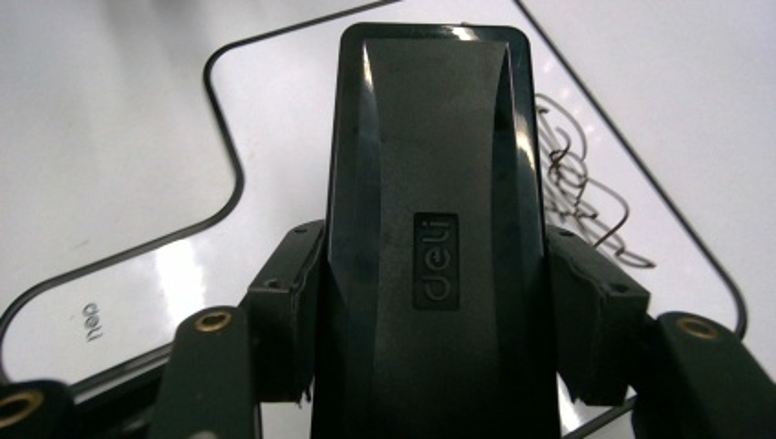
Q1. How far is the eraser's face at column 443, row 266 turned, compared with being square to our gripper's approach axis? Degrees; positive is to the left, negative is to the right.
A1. 2

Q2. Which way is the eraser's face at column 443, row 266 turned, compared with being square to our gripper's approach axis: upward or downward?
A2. up

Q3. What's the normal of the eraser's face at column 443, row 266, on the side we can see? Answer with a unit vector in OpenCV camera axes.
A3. (-0.02, -0.18, -0.98)

